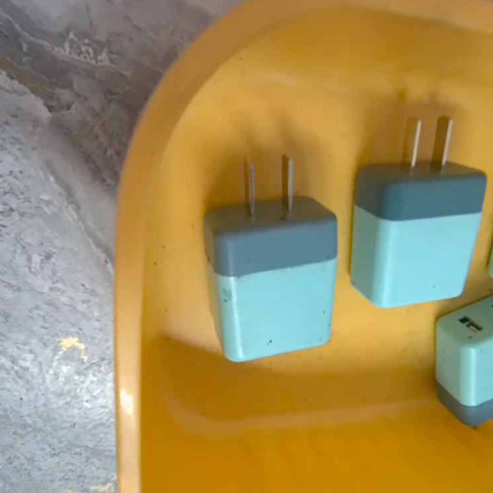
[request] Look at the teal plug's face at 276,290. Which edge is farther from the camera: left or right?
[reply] The right edge
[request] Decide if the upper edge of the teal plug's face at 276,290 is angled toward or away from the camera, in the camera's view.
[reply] Toward the camera
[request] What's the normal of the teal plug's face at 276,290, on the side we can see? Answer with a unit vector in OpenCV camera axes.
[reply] [0.26, 0.32, -0.91]
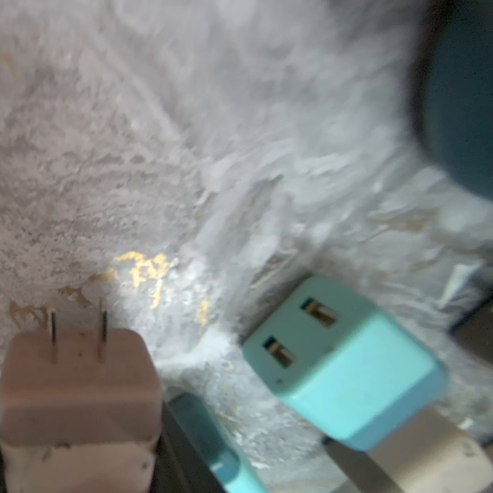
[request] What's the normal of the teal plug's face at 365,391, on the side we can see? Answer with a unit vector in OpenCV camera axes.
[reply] [0.49, 0.32, -0.81]
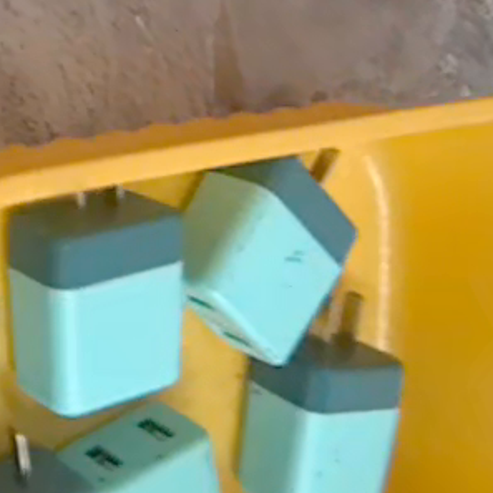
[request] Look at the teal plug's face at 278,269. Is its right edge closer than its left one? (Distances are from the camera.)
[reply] No
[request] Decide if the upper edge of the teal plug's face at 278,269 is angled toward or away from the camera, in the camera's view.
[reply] Toward the camera
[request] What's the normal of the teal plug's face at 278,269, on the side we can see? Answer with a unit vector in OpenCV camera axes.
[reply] [0.65, 0.30, -0.70]
